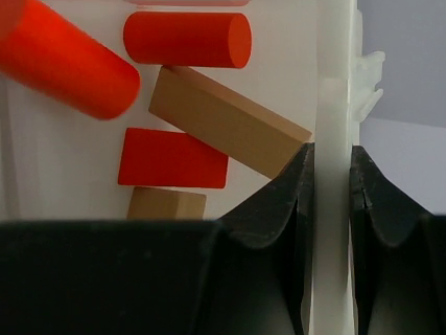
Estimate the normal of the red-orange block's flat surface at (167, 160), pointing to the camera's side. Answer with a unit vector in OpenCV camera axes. [-0.28, 0.14, -0.95]
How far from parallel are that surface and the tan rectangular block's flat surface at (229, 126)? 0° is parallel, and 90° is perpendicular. 8 deg
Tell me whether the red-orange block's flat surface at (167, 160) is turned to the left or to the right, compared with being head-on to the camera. left
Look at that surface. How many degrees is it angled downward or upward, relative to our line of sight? 7 deg down
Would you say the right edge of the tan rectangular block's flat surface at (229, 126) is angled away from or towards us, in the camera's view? towards
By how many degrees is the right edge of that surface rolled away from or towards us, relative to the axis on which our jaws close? 8 deg towards
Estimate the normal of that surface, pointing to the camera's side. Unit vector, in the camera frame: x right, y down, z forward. [-0.41, 0.17, -0.90]
